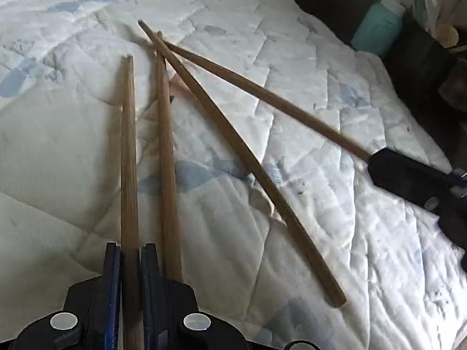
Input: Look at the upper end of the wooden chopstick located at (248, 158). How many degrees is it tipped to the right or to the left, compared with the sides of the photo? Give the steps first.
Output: Ends: upper (139, 21); lower (342, 305)
Result: To the left by 35°.
